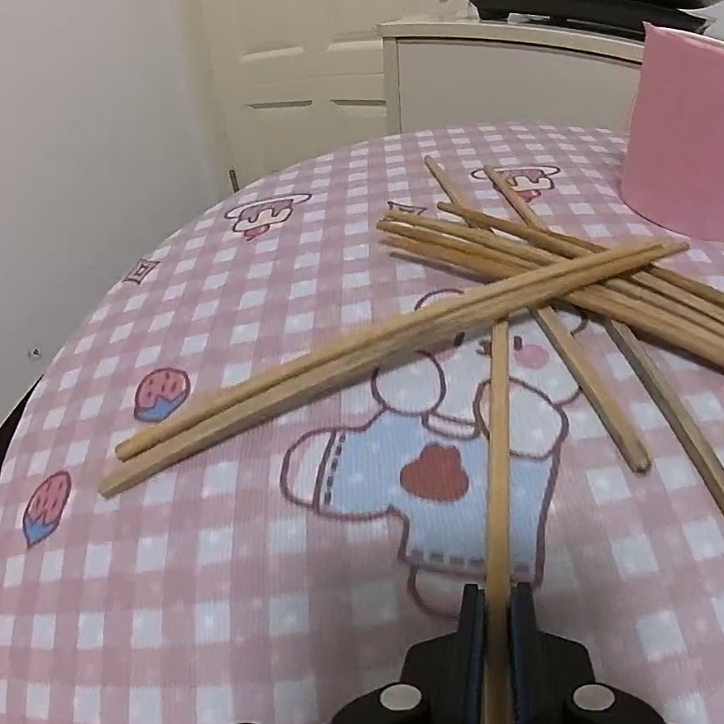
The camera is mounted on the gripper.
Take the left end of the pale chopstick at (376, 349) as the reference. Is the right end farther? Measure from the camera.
yes

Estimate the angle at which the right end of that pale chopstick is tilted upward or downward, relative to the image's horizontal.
upward by 24°

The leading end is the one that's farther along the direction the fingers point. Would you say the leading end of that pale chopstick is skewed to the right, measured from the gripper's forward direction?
yes

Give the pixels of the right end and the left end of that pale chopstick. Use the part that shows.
(671, 243) and (100, 492)

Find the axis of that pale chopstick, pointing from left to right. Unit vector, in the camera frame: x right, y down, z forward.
x=0.91, y=-0.40, z=0.10

